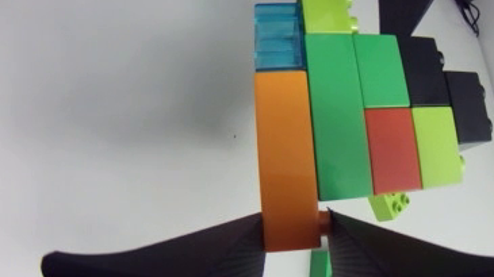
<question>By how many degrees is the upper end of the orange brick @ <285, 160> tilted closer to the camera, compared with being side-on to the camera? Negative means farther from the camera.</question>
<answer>-8</answer>
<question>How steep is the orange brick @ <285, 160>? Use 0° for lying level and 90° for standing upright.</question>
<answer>6 degrees</answer>
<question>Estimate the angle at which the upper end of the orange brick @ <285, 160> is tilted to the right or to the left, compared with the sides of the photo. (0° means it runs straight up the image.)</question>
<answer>left by 3 degrees</answer>
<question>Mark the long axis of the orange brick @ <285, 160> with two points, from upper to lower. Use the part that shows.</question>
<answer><281, 71> and <290, 250></answer>
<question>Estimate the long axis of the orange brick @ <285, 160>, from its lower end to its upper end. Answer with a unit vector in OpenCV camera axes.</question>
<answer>[-0.02, -0.98, 0.20]</answer>
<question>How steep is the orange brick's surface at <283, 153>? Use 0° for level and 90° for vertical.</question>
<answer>36 degrees</answer>
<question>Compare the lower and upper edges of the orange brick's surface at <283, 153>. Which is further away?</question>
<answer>upper</answer>
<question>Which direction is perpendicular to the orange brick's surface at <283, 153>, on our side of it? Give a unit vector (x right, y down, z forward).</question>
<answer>[-0.14, -0.20, -0.97]</answer>
